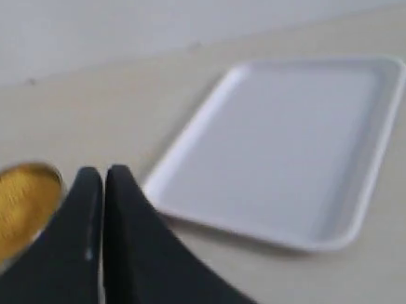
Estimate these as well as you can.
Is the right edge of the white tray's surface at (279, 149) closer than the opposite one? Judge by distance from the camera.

yes

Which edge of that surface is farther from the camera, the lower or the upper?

upper

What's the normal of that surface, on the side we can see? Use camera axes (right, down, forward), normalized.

(-0.28, -0.76, -0.59)

